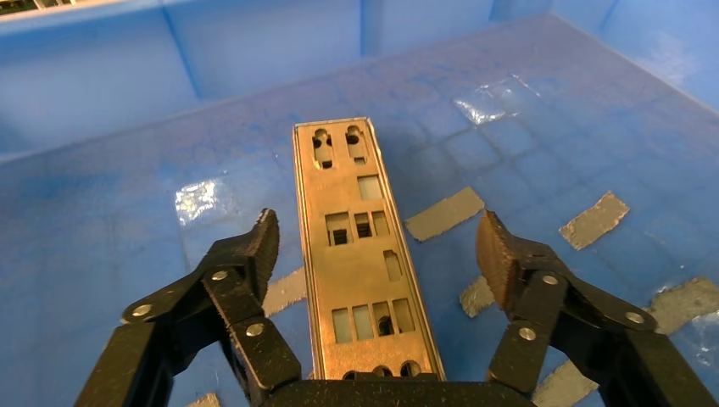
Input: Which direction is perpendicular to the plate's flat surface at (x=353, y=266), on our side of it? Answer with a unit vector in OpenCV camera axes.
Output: (0.01, -0.62, -0.78)
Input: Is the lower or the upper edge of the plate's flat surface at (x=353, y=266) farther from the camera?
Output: upper
